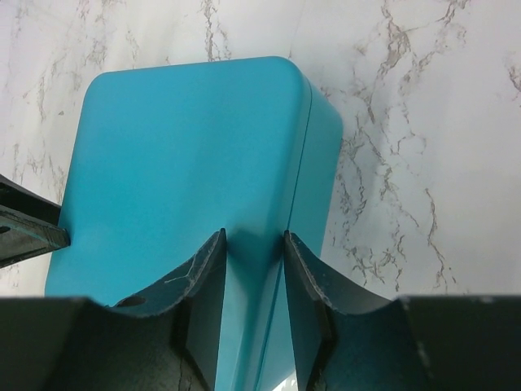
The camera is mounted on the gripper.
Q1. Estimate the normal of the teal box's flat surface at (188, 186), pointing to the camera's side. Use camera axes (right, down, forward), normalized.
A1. (-0.49, -0.15, -0.86)

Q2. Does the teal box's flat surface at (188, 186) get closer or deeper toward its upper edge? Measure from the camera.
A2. Deeper.

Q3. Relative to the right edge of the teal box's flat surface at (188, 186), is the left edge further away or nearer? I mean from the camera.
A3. Further away.

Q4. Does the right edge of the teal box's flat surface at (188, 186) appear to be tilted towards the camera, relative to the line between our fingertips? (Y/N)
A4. Y

